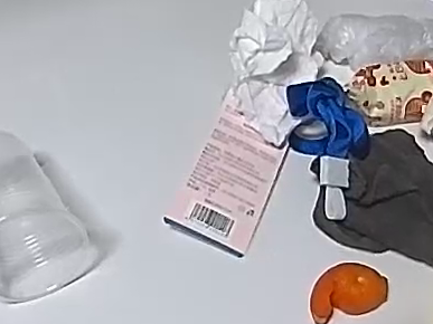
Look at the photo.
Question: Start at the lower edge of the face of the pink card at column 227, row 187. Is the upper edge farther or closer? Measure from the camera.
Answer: Farther.

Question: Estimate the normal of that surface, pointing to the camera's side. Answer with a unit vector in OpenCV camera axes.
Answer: (0.25, -0.54, -0.80)

